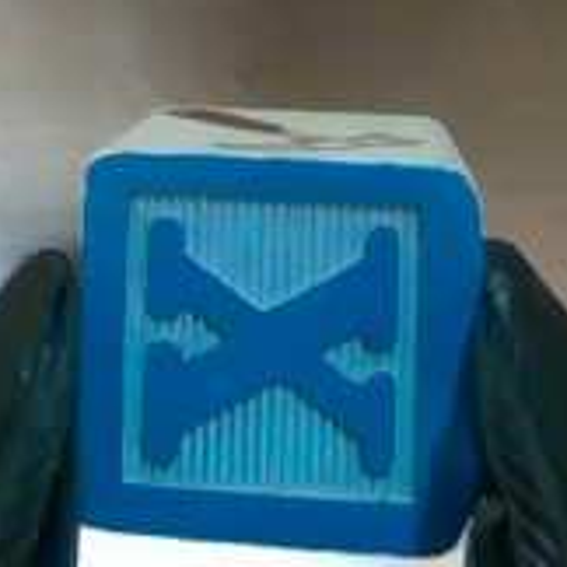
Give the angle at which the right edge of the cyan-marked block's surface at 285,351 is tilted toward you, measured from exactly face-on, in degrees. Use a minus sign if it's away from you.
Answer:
2
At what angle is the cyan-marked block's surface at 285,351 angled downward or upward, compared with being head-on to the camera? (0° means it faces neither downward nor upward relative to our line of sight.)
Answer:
14° downward
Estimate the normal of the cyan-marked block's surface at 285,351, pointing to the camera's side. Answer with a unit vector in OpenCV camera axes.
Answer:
(-0.04, 0.20, -0.98)
